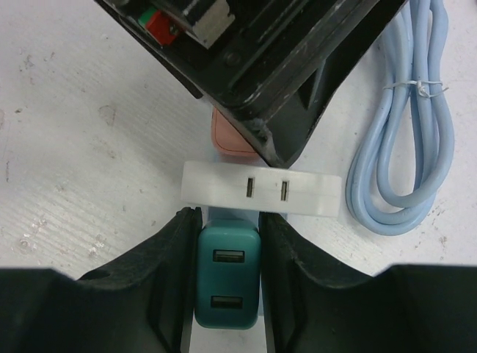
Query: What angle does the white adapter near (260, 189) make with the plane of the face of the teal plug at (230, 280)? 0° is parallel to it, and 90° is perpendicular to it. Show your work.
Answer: Ends: right (341, 200); left (182, 179)
Axis, left to right (right, down, forward): (0.99, 0.13, 0.03)
Other normal: (0.02, 0.14, -0.99)
Result: 0°
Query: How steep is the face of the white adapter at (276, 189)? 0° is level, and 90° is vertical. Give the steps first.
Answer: Normal (right, down, forward): (0.05, 0.10, -0.99)
Up: (0.20, -0.06, -0.98)
Result: 13°
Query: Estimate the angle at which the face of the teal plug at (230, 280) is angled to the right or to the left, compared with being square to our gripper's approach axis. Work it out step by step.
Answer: Normal (right, down, forward): (0.02, 0.14, -0.99)
Fingers: (-0.01, -0.77, 0.64)
Result: 0°
